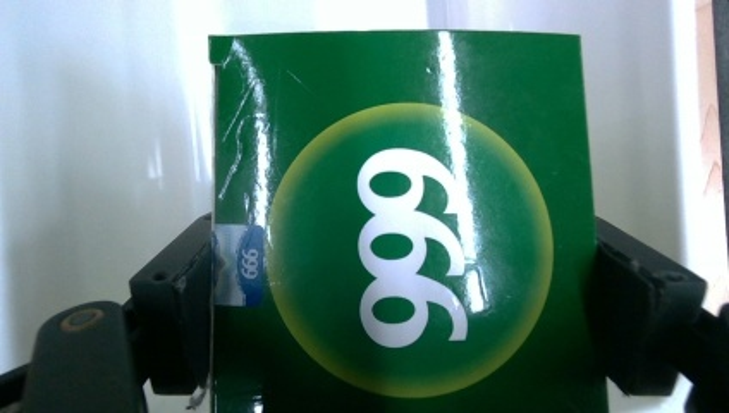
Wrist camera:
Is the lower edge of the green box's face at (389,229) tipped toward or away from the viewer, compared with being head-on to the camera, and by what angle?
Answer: 0 degrees
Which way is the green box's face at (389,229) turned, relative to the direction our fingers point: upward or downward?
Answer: upward
